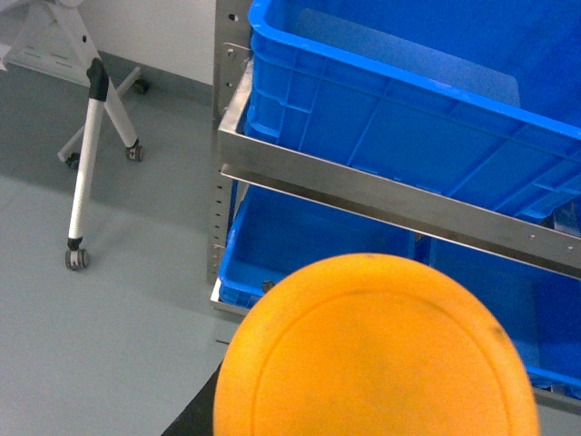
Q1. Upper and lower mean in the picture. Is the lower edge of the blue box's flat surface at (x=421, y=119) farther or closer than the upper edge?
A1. farther

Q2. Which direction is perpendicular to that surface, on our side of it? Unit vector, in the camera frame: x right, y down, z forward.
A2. (-0.24, 0.85, -0.46)

